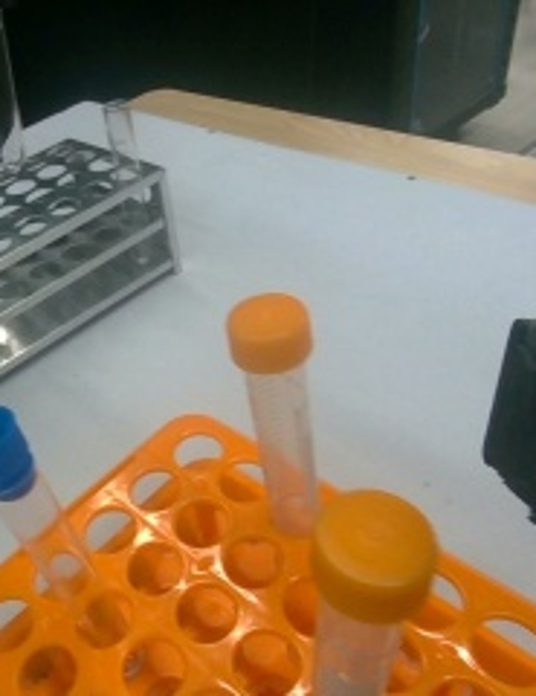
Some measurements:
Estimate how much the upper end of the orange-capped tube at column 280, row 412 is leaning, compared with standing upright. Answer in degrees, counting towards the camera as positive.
0

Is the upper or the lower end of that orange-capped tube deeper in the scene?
the lower end

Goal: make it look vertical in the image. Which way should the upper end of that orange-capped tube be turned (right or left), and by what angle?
turn it 9° right

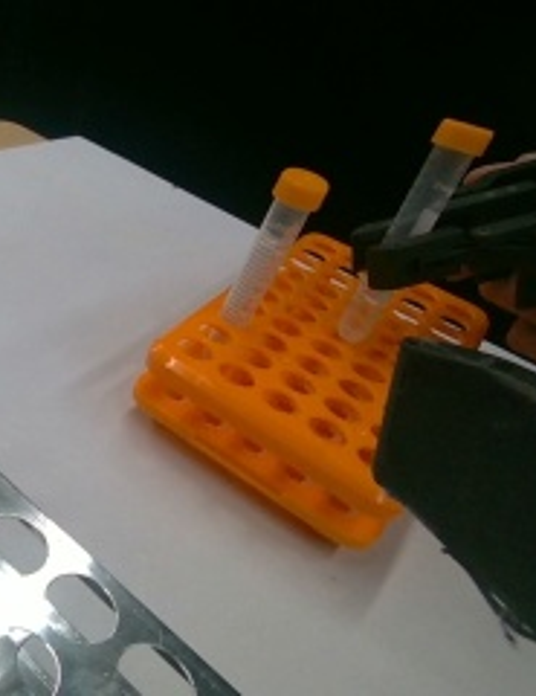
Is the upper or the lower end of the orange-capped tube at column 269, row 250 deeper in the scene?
the lower end

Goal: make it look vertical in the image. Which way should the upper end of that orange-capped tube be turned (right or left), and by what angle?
turn it 27° left

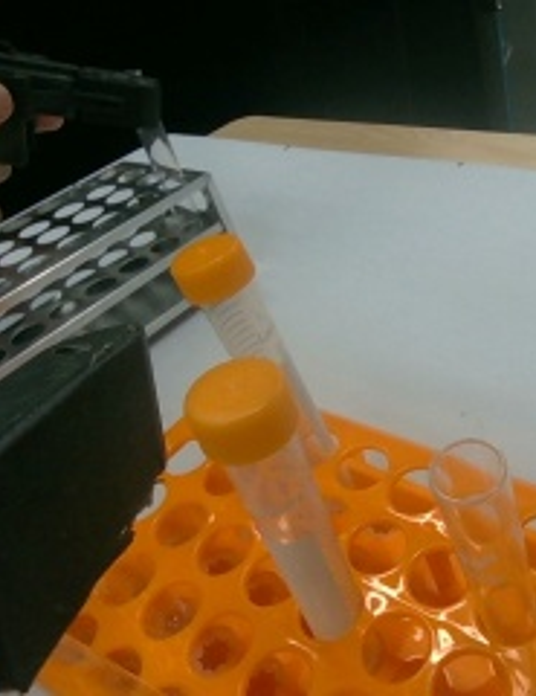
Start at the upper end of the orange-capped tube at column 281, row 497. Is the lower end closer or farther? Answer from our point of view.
farther

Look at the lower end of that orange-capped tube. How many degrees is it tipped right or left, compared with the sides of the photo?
25° right

